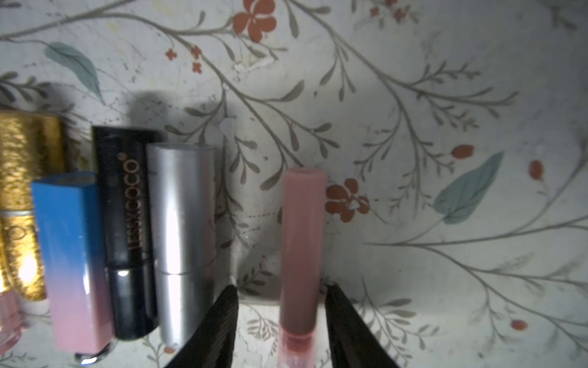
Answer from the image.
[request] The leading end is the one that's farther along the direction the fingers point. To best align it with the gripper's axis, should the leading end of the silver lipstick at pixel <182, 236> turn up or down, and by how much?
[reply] turn it down by 75°
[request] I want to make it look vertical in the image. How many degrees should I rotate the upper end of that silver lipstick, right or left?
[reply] 0°
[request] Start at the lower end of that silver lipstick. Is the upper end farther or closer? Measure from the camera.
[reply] closer
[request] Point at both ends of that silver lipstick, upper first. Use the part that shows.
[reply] <183, 143> and <182, 347>
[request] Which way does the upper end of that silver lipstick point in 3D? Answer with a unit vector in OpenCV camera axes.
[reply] x=0.11, y=-0.97, z=-0.21
